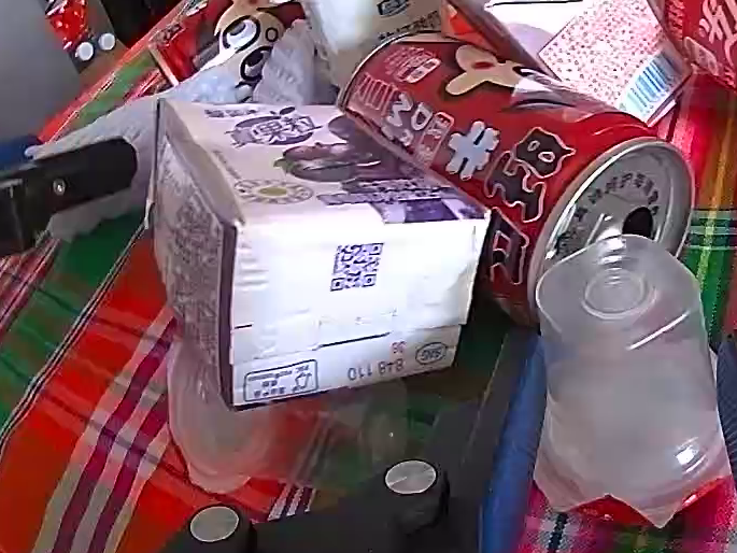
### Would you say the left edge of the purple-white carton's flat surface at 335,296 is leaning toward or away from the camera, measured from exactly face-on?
toward

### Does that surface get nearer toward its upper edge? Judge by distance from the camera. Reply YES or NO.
YES

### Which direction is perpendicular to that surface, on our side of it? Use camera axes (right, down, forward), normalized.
x=0.44, y=0.47, z=-0.77

